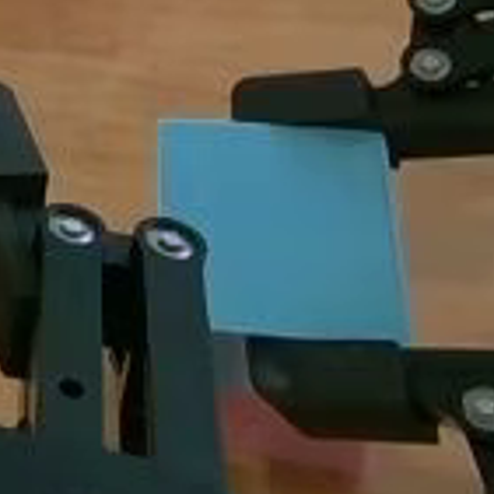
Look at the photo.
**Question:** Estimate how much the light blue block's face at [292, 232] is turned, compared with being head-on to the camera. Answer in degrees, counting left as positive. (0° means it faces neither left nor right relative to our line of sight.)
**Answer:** -5

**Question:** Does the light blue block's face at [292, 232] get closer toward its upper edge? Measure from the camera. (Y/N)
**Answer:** N

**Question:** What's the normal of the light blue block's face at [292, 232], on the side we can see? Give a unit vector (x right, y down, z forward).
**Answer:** (0.06, -0.34, -0.94)

